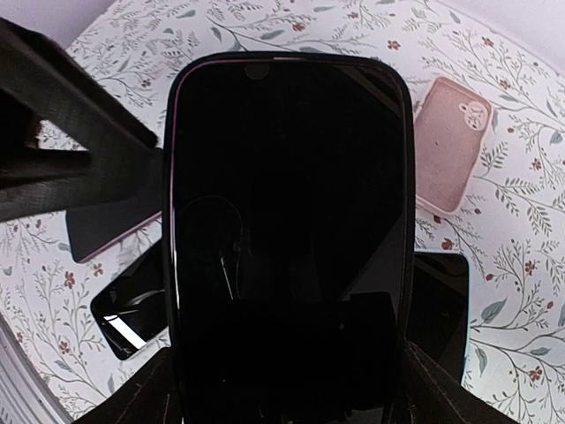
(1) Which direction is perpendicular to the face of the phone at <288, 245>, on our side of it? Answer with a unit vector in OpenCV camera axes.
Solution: [0.00, -0.01, -1.00]
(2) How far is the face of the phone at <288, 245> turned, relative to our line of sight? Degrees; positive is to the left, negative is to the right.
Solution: -1
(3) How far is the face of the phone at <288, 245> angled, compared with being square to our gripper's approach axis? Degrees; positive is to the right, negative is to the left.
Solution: 1
